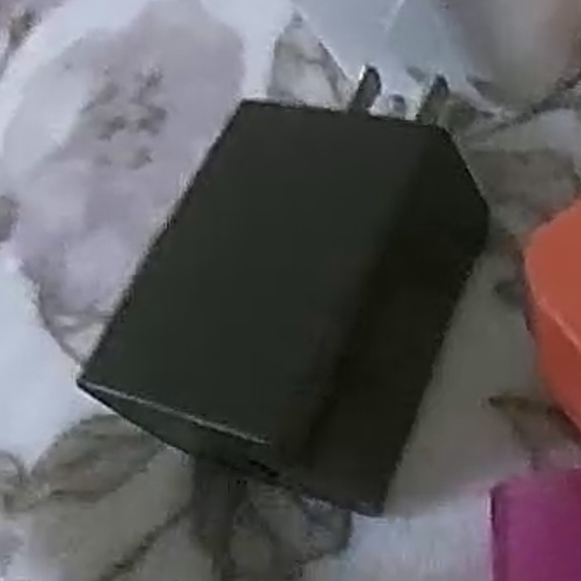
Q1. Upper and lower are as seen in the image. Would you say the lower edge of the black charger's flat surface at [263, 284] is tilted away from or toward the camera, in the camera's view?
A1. Toward the camera.

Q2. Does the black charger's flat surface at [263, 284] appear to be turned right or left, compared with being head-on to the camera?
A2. Left.

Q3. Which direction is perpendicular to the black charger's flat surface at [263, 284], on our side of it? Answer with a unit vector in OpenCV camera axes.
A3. [-0.44, -0.48, -0.76]

